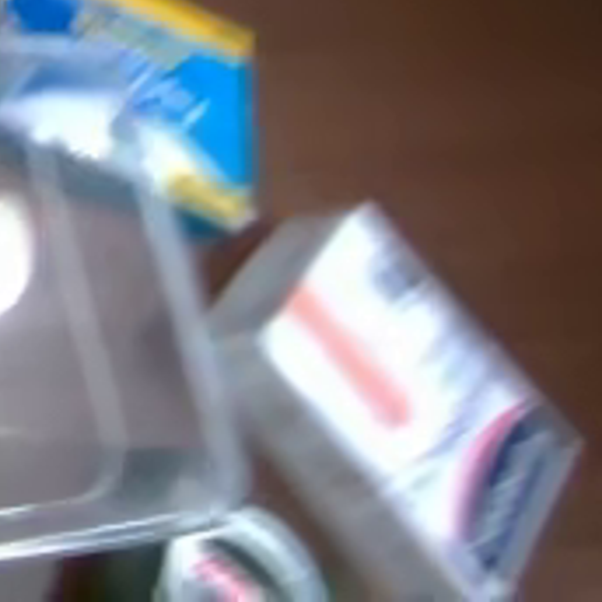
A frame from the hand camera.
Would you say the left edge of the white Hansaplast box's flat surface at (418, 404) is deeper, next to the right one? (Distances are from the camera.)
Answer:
No.
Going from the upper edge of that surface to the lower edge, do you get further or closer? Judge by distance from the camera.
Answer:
Closer.
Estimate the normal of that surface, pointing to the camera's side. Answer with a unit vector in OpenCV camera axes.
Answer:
[0.74, -0.18, -0.65]
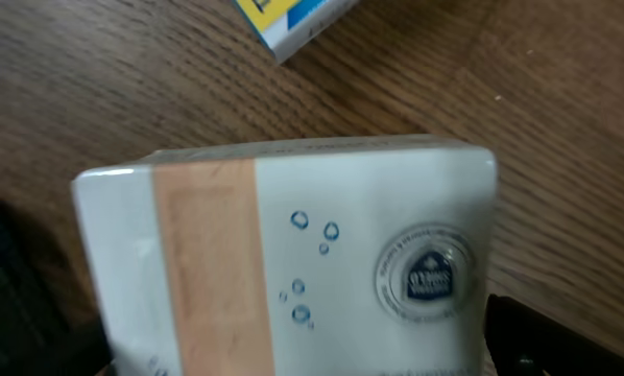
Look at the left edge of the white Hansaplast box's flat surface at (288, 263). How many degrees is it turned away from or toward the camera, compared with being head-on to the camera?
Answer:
Away from the camera by 4 degrees.
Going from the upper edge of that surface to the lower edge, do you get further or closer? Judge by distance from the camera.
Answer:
Further.
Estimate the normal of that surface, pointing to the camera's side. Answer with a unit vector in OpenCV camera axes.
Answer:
[0.00, 0.18, -0.98]
